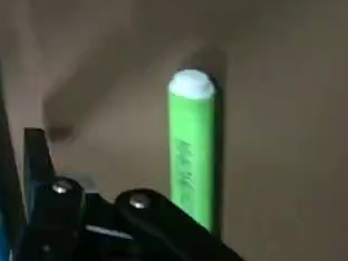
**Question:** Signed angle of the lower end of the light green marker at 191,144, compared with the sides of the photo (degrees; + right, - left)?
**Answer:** 2

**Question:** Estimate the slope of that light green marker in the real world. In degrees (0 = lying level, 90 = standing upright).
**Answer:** 1°

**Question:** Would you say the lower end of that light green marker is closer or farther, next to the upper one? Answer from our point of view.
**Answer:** farther

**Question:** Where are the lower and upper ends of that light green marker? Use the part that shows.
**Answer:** 194,227 and 188,69

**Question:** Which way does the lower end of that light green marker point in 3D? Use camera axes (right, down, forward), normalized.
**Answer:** x=0.00, y=0.82, z=0.57

